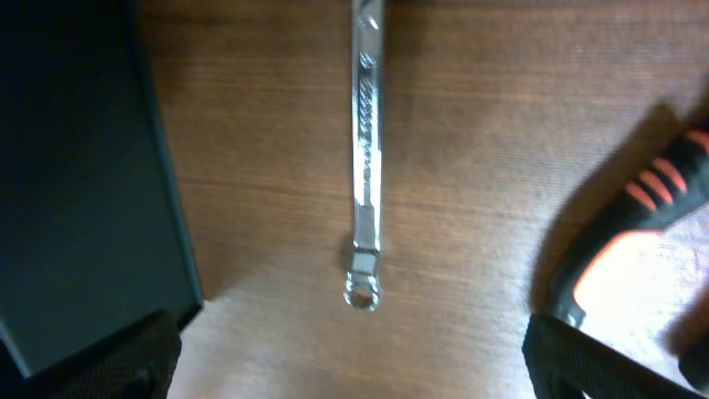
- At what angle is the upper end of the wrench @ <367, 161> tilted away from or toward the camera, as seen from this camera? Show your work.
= Ends: upper <367, 0>; lower <367, 310>
Axis, lower to upper (right, down, forward): (-0.02, -0.90, -0.43)
Result: 23° toward
